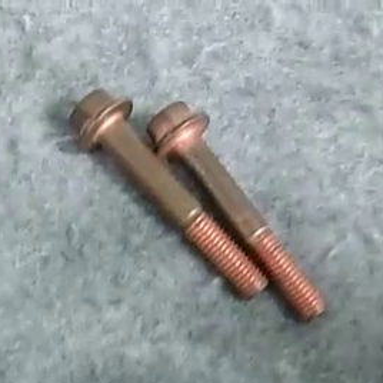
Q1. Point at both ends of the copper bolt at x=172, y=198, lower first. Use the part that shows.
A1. x=258, y=293 and x=82, y=98

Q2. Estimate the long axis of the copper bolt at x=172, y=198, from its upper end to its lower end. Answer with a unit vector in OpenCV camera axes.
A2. x=0.67, y=0.72, z=-0.16

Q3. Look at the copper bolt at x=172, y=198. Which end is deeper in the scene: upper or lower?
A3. the upper end

